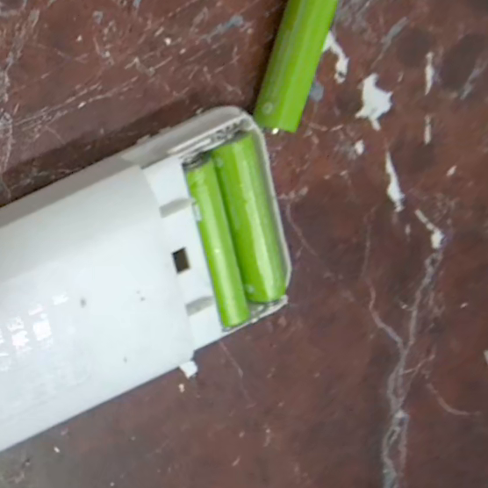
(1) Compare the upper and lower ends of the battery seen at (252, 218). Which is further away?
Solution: the lower end
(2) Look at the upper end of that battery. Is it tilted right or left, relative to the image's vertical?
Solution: left
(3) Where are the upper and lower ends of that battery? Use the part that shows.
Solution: (233, 137) and (270, 302)
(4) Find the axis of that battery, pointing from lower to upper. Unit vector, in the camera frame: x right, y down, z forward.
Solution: (-0.18, -0.87, -0.45)
